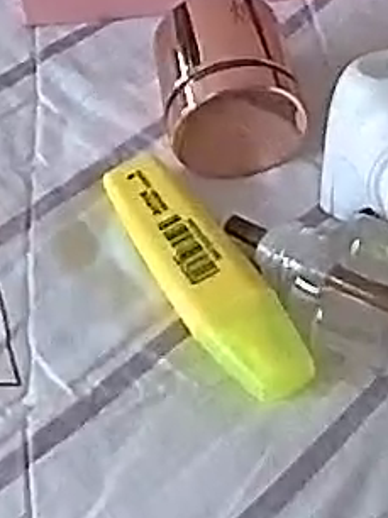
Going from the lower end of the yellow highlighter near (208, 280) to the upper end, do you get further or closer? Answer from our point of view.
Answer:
further
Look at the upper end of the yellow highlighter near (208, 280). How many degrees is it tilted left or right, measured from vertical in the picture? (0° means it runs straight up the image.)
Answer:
left by 37°
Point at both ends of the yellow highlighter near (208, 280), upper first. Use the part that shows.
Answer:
(123, 163) and (296, 392)
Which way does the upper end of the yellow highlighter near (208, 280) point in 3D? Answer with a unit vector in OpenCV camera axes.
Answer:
(-0.46, -0.68, 0.57)
